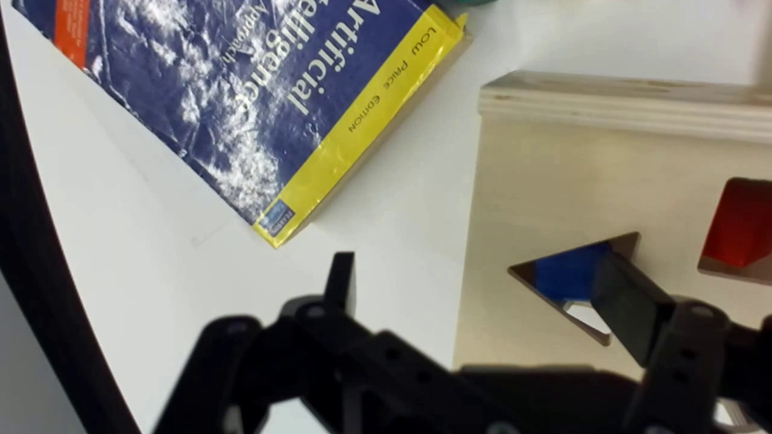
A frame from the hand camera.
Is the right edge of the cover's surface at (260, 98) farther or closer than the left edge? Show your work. Normal (right, down, forward): x=-0.28, y=0.32, z=-0.90
Result: closer
